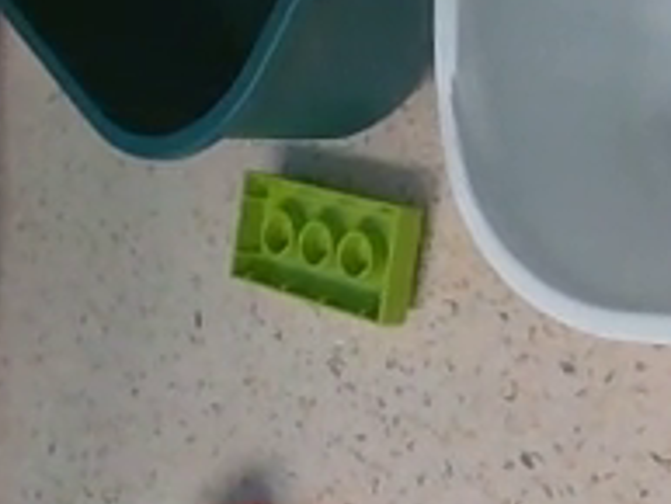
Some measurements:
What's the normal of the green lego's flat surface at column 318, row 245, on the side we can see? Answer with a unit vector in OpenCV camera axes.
x=-0.73, y=0.00, z=-0.68
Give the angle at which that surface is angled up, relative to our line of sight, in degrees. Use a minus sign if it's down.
1
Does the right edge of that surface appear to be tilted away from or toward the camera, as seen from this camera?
toward the camera
